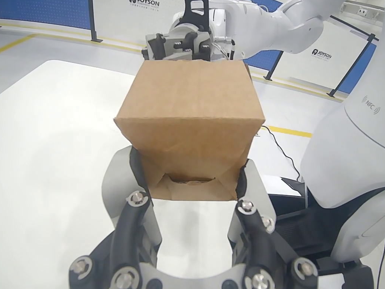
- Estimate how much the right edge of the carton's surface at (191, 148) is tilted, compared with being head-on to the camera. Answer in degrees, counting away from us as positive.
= -4
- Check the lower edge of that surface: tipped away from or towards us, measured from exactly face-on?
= away from us
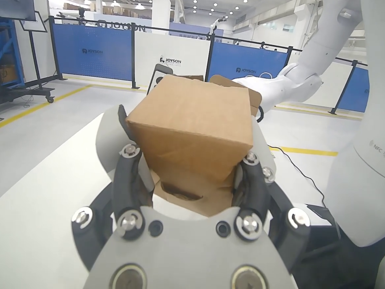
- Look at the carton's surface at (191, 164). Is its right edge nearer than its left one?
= yes
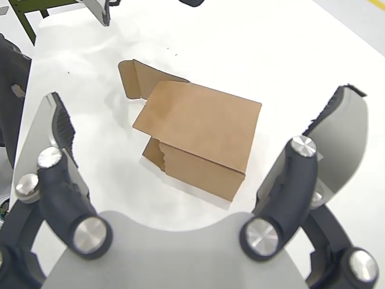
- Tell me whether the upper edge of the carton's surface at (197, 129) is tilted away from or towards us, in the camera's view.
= away from us
